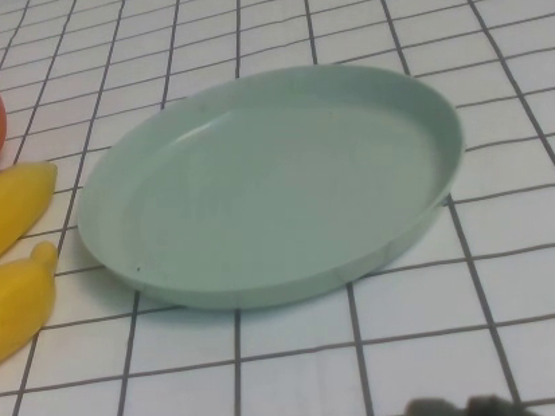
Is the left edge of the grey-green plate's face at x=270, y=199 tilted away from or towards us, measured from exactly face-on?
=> Away from us.
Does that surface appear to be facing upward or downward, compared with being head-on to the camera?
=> Upward.
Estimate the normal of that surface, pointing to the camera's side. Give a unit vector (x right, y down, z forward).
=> x=-0.21, y=-0.78, z=-0.60
